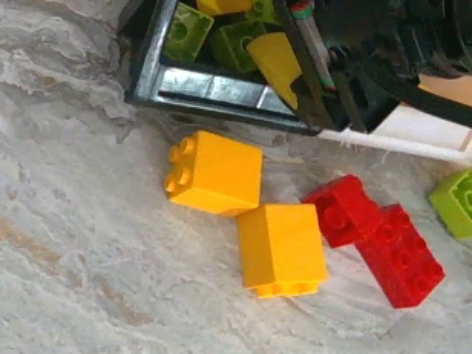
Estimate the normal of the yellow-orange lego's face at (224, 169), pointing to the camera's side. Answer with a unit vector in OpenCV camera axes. [0.46, -0.23, -0.86]
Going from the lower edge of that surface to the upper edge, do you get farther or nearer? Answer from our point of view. farther
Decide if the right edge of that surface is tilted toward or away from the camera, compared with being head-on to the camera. away
